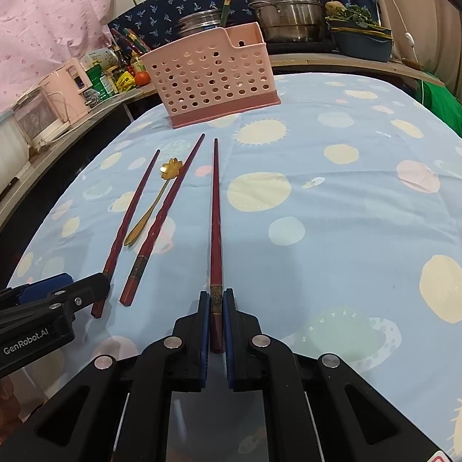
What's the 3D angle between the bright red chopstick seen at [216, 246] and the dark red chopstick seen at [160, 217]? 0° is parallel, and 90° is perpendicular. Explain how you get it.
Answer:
Ends: upper [215, 138]; lower [216, 353]
Axis, lower to upper (right, down, forward): x=-0.05, y=-0.72, z=0.69
Other ends: upper [204, 133]; lower [123, 305]
Other axis, lower to upper: x=0.15, y=-0.76, z=0.63
Result: 12°
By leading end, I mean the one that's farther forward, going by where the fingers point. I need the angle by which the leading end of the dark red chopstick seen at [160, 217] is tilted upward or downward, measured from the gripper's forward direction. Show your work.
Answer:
Ends: upper [204, 133]; lower [123, 305]
Axis, lower to upper (right, down, forward): x=0.15, y=-0.76, z=0.63
Fingers: x=-0.06, y=-0.20, z=0.98
Result: upward by 39°
